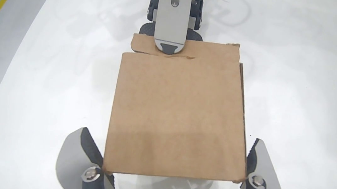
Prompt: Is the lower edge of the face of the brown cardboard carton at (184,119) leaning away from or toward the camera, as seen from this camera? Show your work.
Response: Normal (right, down, forward): [0.01, -0.49, -0.87]
Result: Toward.

